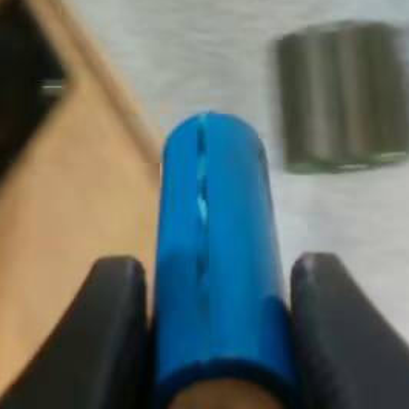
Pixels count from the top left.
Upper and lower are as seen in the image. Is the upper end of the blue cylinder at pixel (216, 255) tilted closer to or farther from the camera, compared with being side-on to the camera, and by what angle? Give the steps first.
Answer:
Ends: upper (210, 113); lower (223, 408)
Axis, lower to upper (right, down, forward): (-0.01, -0.48, 0.87)
Result: 60° farther from the camera.
